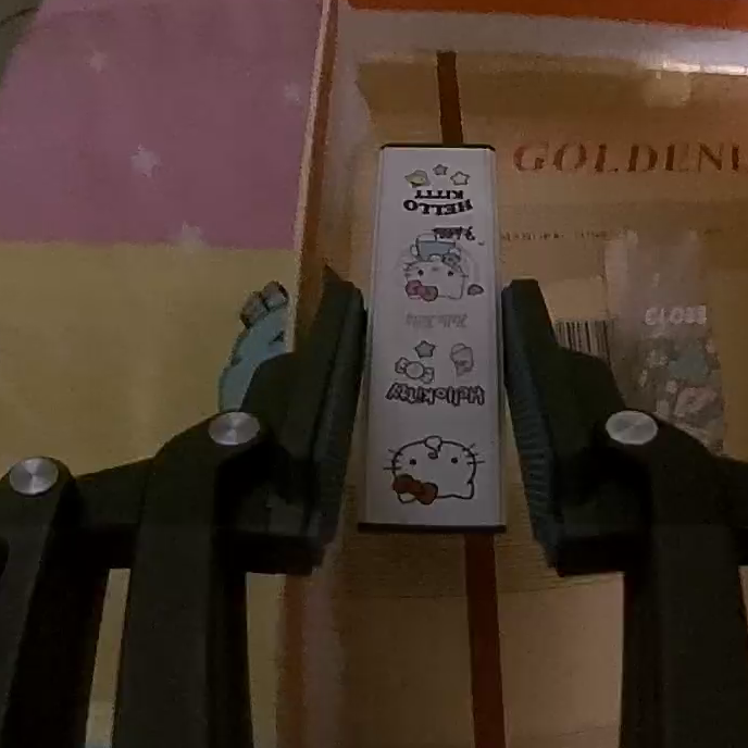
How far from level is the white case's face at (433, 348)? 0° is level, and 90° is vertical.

7°

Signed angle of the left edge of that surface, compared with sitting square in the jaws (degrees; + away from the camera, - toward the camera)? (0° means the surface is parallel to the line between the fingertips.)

0

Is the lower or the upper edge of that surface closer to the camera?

the lower edge

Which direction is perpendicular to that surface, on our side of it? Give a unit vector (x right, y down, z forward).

x=-0.07, y=-0.26, z=-0.96

